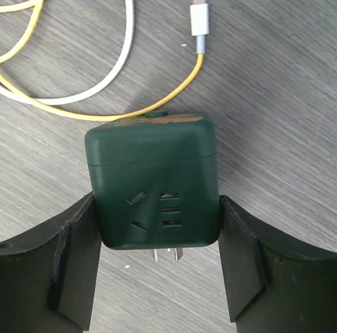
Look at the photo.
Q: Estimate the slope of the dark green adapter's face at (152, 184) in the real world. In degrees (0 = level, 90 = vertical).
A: 5 degrees
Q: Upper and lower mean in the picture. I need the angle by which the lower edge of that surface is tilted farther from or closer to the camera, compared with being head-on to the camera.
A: 17 degrees farther from the camera
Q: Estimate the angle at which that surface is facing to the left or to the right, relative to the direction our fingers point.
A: 4 degrees to the left
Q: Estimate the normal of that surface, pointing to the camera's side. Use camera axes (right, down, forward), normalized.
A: x=-0.05, y=0.22, z=-0.97
